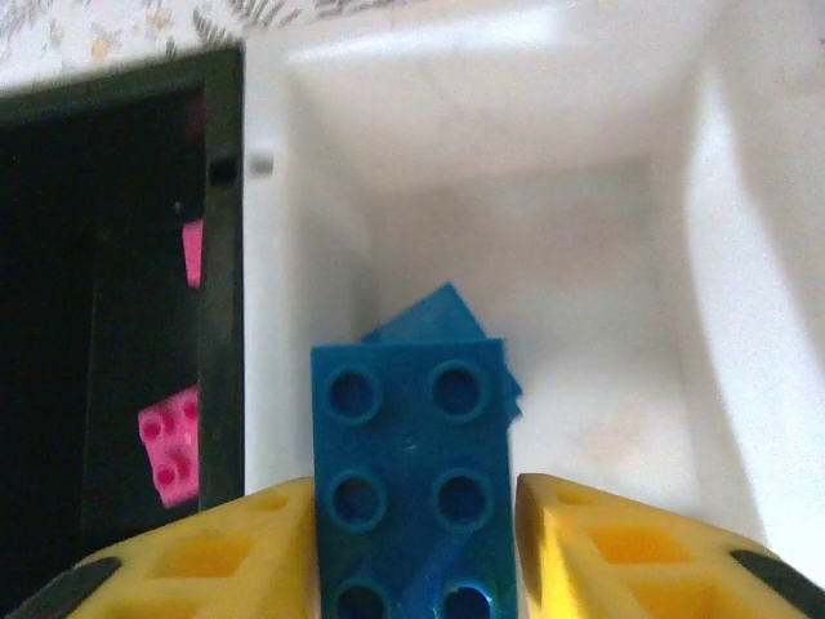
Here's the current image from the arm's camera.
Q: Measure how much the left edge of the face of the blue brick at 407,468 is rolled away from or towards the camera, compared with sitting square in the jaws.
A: 2 degrees away
